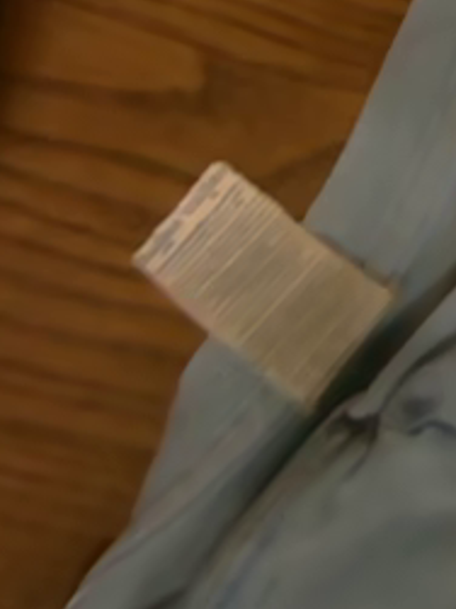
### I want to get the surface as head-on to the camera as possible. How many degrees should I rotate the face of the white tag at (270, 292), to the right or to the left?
Turn it 27 degrees right

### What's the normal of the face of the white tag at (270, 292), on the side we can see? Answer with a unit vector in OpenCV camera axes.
(-0.49, -0.04, -0.87)

